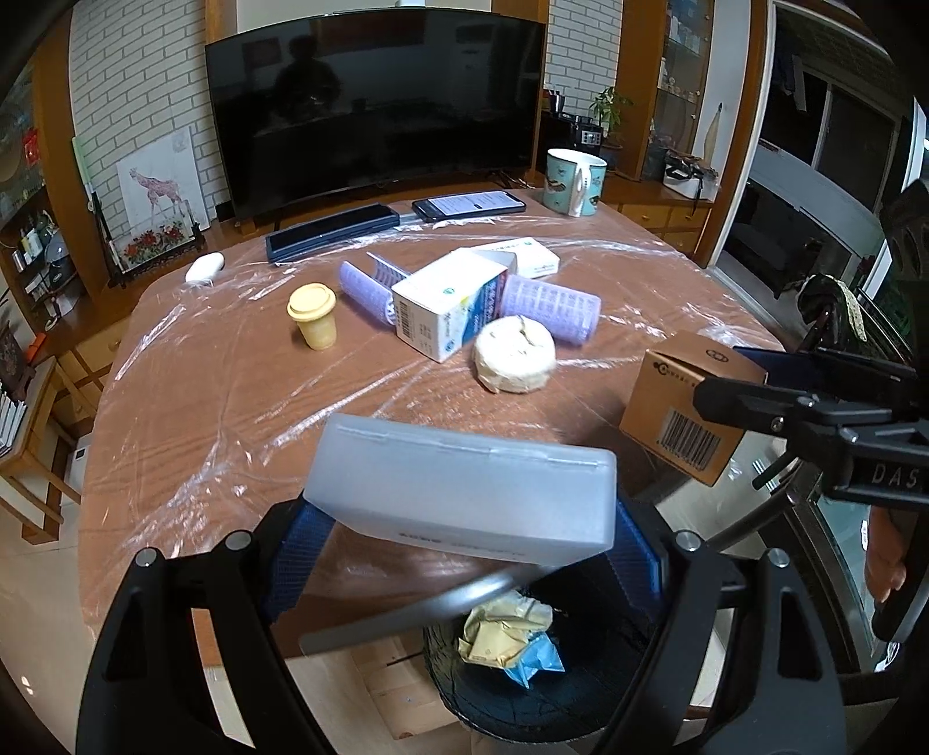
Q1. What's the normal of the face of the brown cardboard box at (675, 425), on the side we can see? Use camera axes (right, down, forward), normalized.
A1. x=-0.75, y=0.28, z=-0.59

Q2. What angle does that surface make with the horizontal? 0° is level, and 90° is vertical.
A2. 76 degrees

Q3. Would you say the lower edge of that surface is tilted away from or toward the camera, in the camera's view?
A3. away

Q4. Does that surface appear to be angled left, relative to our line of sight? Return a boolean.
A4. true

